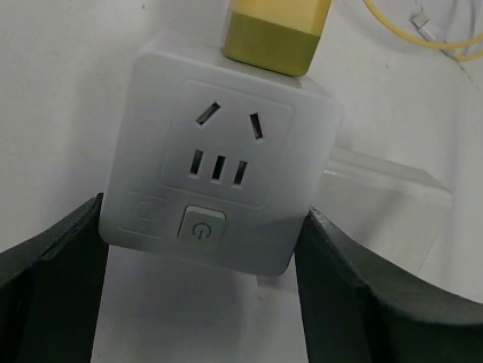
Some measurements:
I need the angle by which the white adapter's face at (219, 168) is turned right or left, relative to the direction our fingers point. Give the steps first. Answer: Normal (right, down, forward): [0.09, 0.34, -0.94]
Fingers: [-0.01, -0.80, 0.60]
Result: 4° right
